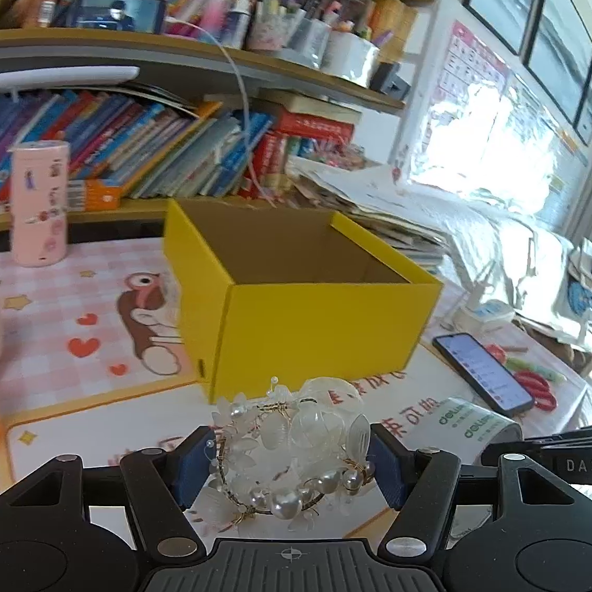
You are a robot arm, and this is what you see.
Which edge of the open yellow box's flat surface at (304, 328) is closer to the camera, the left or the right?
Left
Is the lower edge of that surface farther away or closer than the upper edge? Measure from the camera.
Farther away
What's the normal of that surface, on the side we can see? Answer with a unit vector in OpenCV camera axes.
x=0.46, y=0.52, z=-0.72
